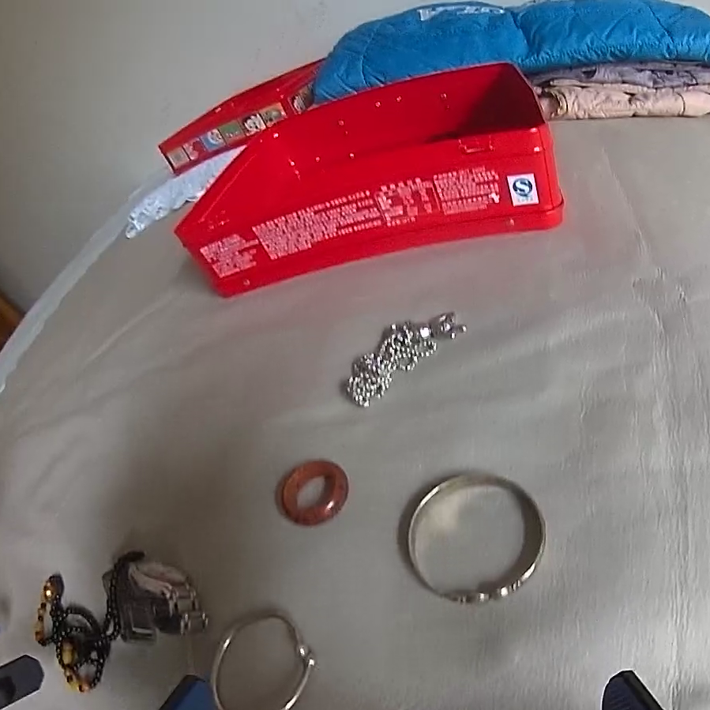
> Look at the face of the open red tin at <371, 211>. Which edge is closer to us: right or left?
The right edge
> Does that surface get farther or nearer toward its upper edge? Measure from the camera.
Nearer
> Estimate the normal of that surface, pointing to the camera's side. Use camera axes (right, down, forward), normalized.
[-0.16, 0.69, -0.71]
